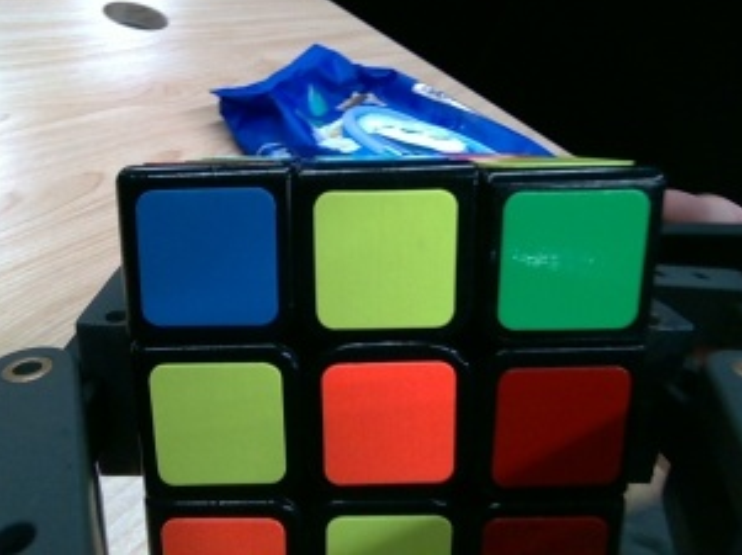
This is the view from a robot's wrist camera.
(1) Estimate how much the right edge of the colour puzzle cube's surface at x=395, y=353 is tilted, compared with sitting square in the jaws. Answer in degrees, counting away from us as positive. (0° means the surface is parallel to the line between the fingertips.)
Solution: -2
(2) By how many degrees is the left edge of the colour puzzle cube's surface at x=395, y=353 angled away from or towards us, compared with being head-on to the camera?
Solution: towards by 8°
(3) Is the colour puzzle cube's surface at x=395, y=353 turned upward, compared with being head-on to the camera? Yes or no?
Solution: no
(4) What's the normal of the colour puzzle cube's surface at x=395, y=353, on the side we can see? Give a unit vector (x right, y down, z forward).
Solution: (0.10, 0.22, -0.97)
